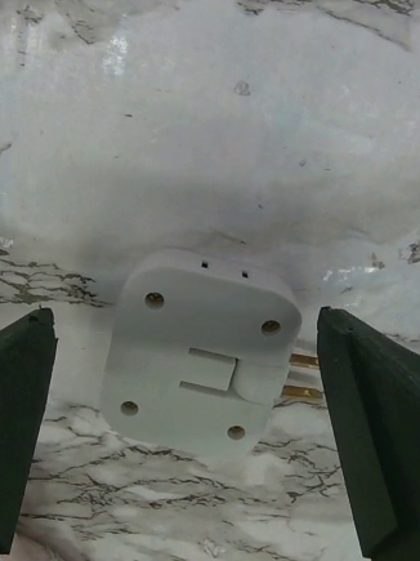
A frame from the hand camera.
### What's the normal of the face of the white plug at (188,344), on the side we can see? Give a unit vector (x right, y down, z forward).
[-0.01, 0.38, -0.92]

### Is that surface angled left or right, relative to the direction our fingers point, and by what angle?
0 deg

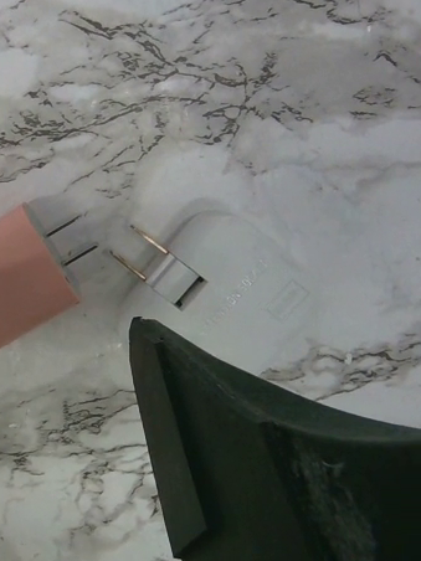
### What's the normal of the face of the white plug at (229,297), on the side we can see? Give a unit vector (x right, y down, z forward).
[0.21, 0.27, -0.94]

